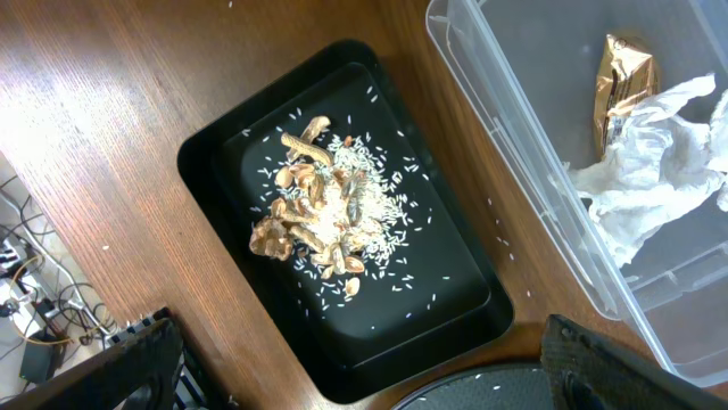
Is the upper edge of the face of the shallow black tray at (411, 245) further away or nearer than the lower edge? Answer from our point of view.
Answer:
Nearer.
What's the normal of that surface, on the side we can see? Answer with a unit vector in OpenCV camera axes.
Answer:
[-0.09, 0.19, -0.98]
